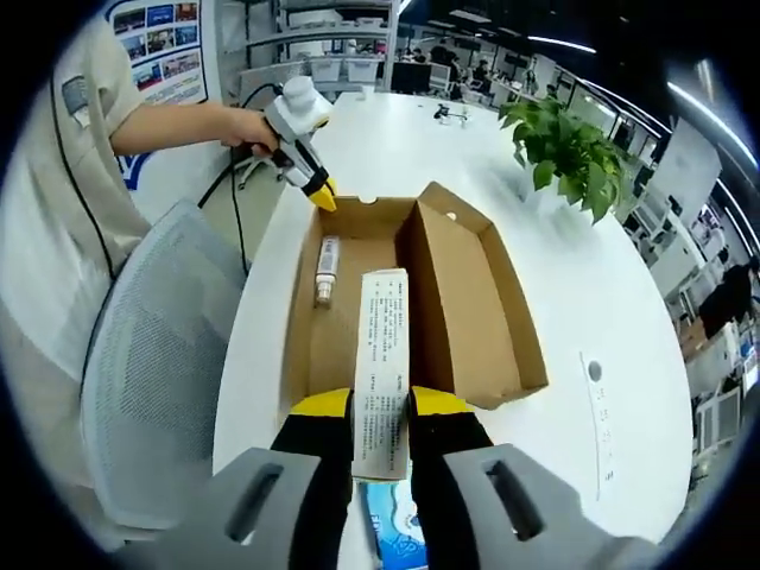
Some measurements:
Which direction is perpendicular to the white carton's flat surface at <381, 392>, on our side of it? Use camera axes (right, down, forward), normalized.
x=-0.08, y=-0.52, z=-0.85
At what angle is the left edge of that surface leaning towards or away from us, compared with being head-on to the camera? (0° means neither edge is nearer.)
Away by 4 deg.
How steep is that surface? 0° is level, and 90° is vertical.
9 deg.
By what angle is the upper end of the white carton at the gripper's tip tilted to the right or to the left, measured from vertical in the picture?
Right by 1 deg.
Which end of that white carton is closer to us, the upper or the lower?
Lower.
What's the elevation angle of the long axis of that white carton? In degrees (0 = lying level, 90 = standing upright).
3 deg.
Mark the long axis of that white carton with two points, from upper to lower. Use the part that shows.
<383, 269> and <379, 479>
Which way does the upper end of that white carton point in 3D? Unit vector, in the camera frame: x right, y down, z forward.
x=0.02, y=-0.85, z=0.53
